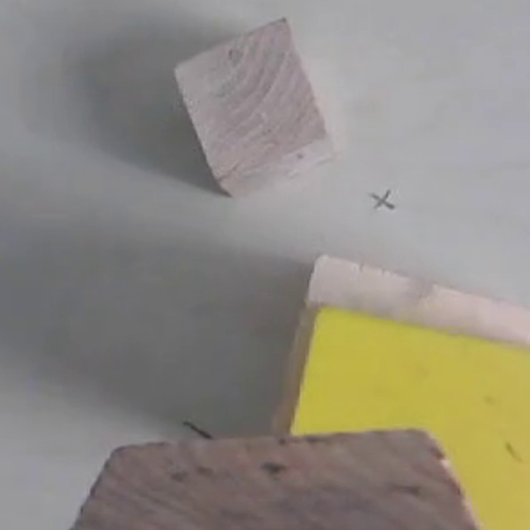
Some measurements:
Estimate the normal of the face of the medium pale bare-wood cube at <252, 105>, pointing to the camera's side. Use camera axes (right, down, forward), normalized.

(-0.13, -0.03, -0.99)

